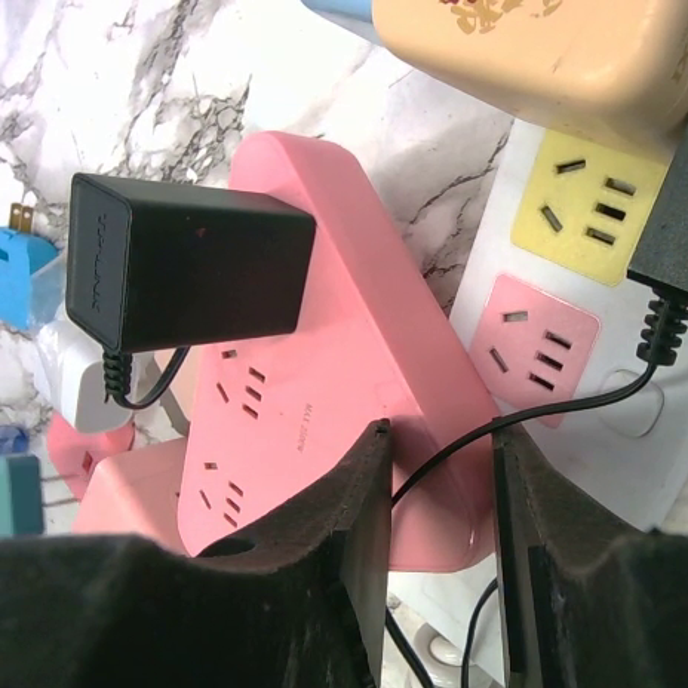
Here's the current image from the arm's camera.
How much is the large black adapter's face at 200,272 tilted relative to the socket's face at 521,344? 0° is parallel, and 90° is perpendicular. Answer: 86°
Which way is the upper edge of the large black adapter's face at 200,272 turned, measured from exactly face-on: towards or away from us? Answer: towards
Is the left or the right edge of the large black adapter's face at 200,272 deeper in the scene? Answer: right
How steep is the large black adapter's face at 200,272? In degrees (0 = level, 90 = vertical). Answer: 85°
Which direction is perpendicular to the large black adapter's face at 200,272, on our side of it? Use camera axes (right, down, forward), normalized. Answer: x=0.65, y=0.36, z=-0.66
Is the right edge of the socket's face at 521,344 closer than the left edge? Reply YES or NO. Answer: YES
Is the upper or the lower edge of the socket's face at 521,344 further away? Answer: lower
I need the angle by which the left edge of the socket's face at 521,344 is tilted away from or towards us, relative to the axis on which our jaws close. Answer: away by 30°
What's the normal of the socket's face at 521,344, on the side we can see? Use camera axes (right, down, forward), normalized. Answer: x=-0.69, y=0.14, z=-0.71
